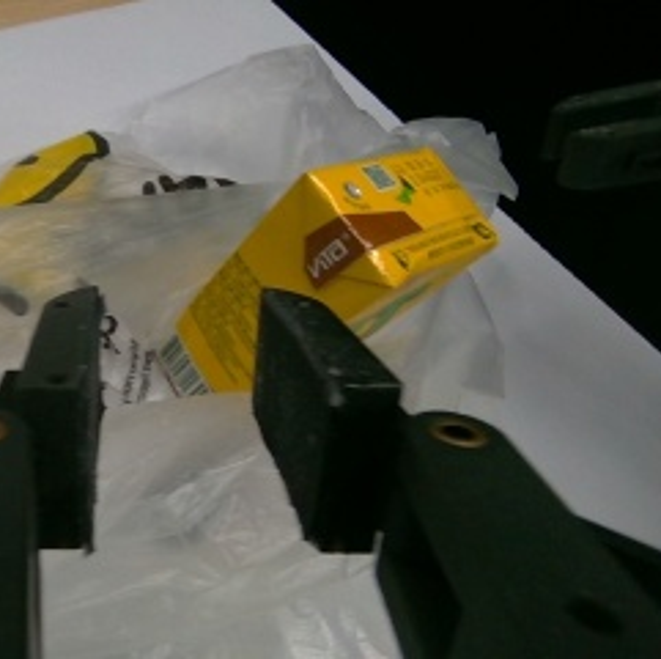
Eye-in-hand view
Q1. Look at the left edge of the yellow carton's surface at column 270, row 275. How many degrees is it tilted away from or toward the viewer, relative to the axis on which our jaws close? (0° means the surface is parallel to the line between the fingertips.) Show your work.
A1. Normal (right, down, forward): [-0.56, 0.29, -0.78]
Line between the fingertips: [0.94, 0.00, 0.33]
Result: away by 52 deg

